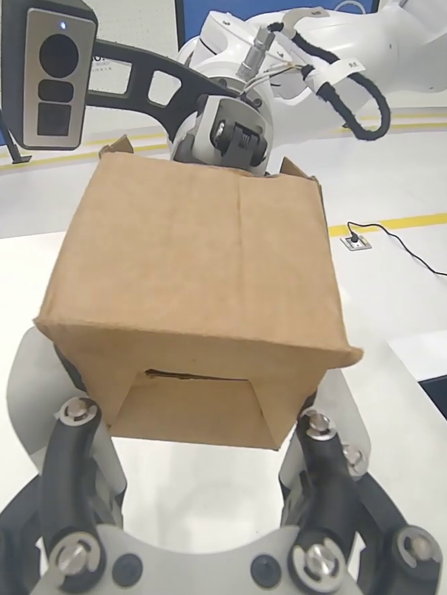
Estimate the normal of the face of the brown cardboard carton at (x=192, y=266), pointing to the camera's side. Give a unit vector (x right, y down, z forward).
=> (0.15, -0.60, -0.79)
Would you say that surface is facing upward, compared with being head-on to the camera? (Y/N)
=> Y
